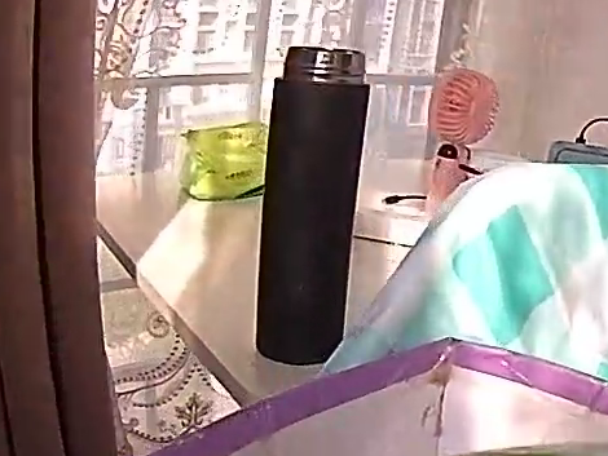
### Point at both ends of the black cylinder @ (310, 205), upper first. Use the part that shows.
(328, 48) and (298, 364)

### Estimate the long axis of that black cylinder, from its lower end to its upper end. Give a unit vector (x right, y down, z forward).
x=0.07, y=-0.97, z=-0.22

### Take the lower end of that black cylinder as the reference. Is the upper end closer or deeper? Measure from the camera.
closer

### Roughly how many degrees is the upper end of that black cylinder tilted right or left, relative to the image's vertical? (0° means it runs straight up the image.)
right by 5 deg

